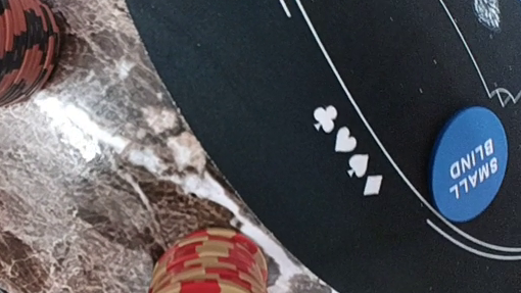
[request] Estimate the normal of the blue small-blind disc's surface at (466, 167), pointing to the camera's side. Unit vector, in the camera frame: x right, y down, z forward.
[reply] x=0.21, y=0.20, z=-0.96
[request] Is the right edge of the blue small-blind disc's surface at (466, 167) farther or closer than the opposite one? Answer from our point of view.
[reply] Farther.
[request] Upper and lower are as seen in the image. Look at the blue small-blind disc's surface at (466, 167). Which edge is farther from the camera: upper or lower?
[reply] The lower edge.
